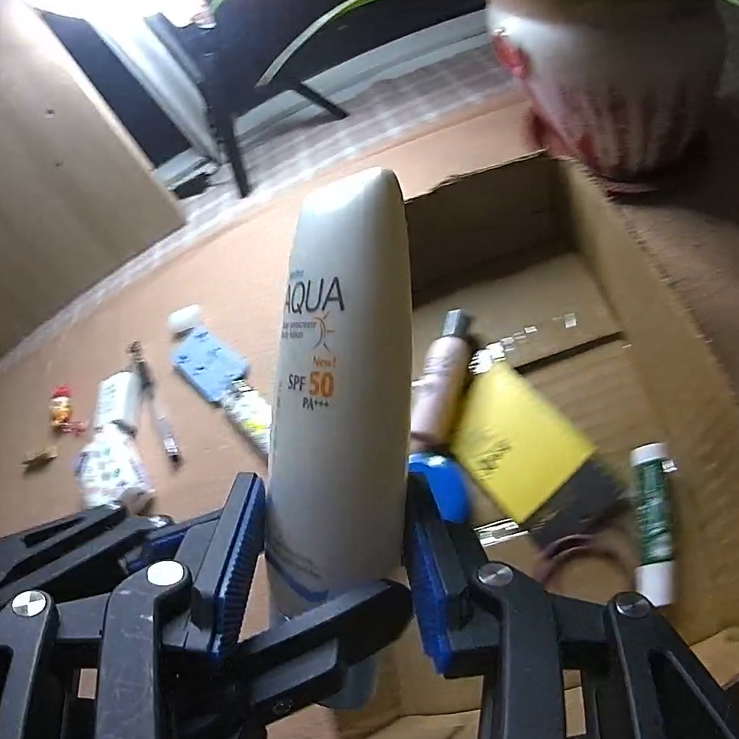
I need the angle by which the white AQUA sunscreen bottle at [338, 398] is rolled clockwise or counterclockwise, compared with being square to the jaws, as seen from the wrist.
4 degrees clockwise

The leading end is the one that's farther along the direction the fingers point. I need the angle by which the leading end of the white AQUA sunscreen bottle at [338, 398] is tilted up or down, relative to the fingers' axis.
71 degrees up

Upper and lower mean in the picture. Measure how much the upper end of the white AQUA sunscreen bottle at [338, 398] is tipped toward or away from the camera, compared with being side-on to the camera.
0 degrees

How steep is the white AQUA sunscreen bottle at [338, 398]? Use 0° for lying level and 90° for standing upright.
24 degrees

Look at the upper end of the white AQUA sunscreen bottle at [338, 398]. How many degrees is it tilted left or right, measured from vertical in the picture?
4 degrees right

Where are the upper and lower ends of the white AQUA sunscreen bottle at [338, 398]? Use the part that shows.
[353, 166] and [322, 630]

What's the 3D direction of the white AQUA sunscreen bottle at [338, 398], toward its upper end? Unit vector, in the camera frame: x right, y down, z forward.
x=0.06, y=-1.00, z=0.07

